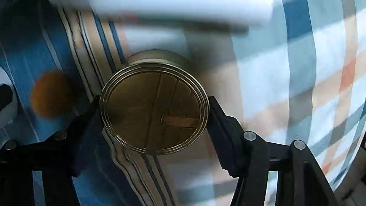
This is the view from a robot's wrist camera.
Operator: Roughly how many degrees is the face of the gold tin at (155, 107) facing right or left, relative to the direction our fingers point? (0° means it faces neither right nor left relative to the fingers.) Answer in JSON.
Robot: {"direction": "left", "degrees": 4}
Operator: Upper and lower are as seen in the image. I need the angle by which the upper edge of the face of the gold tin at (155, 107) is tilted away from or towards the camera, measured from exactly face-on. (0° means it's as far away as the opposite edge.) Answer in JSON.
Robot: {"direction": "towards", "degrees": 26}
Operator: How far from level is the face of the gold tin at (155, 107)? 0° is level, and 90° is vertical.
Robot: 3 degrees
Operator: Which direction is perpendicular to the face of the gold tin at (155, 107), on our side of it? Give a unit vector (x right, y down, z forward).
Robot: [0.09, 0.41, -0.91]
